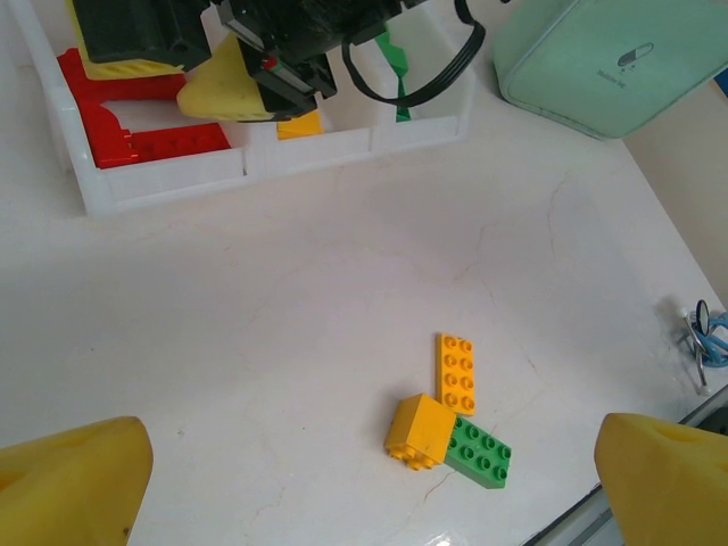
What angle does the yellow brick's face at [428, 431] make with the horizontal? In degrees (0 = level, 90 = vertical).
2 deg.

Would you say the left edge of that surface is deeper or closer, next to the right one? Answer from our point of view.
Closer.

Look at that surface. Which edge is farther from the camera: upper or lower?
Upper.

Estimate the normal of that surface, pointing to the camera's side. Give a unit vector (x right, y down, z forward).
x=0.42, y=-0.41, z=-0.81

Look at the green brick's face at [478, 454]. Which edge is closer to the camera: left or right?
Left.

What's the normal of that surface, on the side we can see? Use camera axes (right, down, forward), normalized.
x=0.44, y=-0.35, z=-0.82

